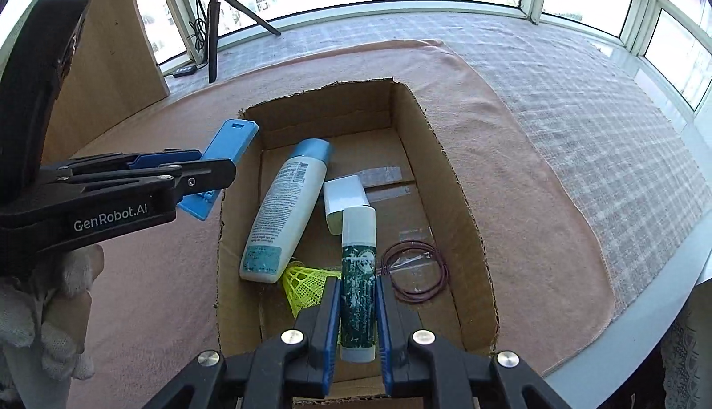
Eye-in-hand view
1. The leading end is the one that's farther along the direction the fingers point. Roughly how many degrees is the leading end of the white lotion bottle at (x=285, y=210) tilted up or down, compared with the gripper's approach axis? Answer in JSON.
{"direction": "up", "degrees": 41}
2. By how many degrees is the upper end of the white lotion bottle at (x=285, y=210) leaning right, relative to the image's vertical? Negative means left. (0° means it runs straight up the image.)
26
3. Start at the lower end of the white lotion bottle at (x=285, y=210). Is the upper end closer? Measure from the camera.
no
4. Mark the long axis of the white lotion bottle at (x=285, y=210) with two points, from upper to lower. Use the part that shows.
(x=323, y=139) and (x=251, y=283)
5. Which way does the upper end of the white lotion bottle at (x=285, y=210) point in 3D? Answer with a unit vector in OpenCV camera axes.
[0.27, -0.78, 0.57]
